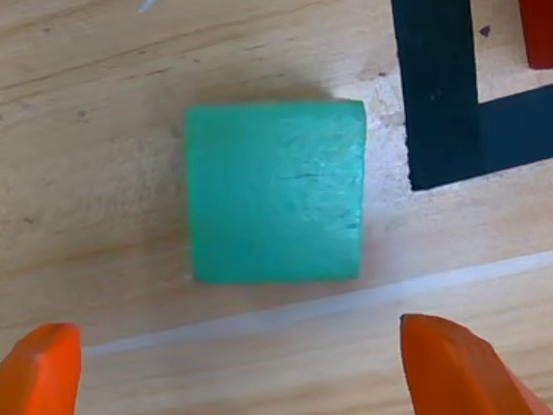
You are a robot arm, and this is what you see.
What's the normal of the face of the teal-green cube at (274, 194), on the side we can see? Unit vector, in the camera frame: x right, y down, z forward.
x=0.07, y=0.18, z=-0.98

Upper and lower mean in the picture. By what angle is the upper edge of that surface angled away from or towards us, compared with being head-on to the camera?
Towards by 9°.

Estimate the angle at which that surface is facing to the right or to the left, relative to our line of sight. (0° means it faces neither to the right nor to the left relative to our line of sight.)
Right by 4°.

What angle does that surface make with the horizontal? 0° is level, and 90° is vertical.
1°.

